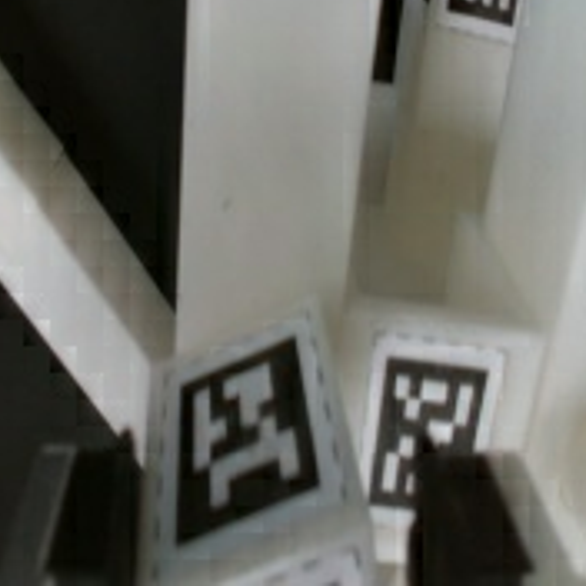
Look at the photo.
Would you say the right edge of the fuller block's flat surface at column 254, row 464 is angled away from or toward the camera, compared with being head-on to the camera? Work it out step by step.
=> Normal (right, down, forward): [-0.20, -0.82, -0.54]
Result: toward the camera
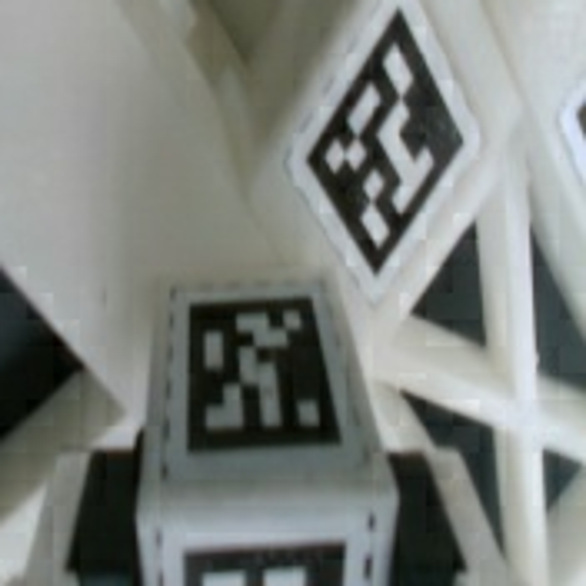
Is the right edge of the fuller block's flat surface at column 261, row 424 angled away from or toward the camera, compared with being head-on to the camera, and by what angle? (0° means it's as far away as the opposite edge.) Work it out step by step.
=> Normal (right, down, forward): [0.08, -0.83, -0.55]
Result: away from the camera by 5 degrees
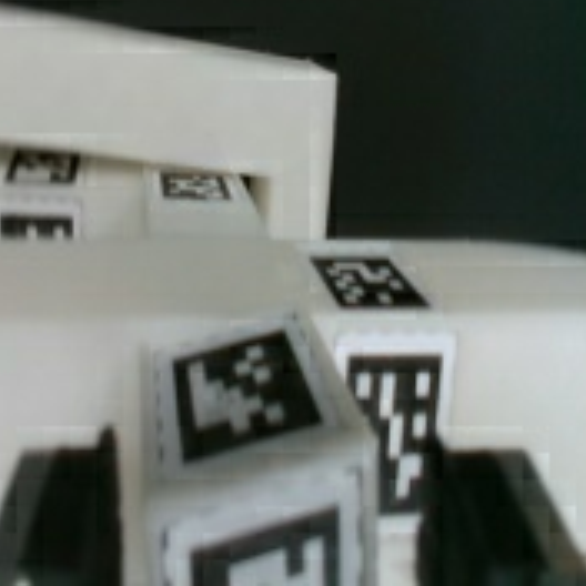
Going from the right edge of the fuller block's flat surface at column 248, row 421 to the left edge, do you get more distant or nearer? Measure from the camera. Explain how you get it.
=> Normal (right, down, forward): [-0.07, -0.93, -0.36]
Result: more distant
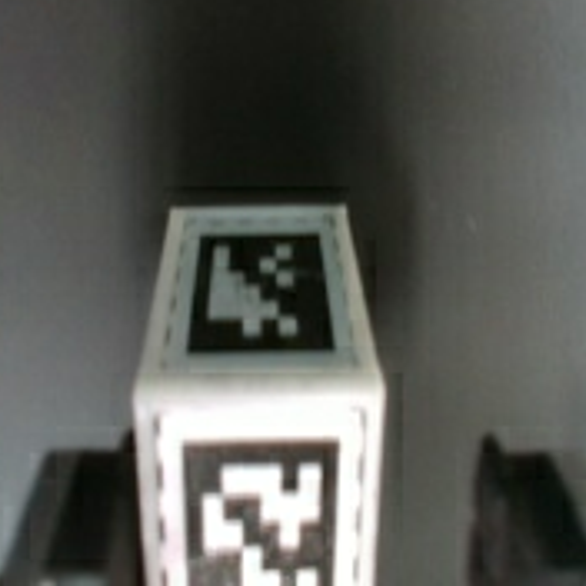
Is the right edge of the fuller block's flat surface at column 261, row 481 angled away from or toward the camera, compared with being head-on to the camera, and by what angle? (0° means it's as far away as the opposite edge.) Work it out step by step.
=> Normal (right, down, forward): [0.08, 0.48, -0.88]
Result: away from the camera by 2 degrees
